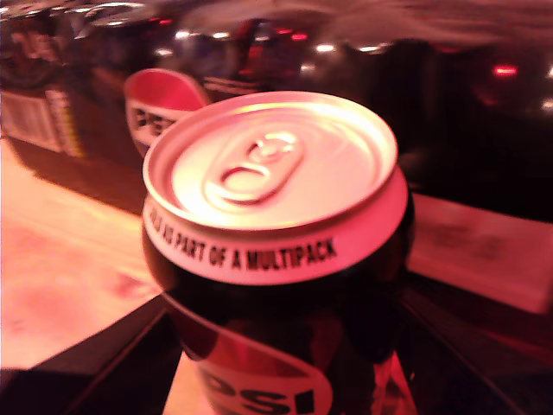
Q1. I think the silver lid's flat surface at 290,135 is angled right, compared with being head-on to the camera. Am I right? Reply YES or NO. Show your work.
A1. Normal (right, down, forward): x=-0.13, y=-0.70, z=-0.70
Result: NO

